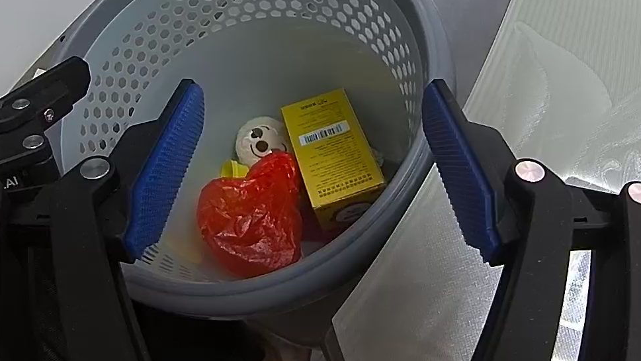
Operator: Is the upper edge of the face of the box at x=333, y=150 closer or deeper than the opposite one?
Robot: Deeper.
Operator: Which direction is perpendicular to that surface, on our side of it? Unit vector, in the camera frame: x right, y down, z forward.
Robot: [-0.18, -0.41, -0.89]
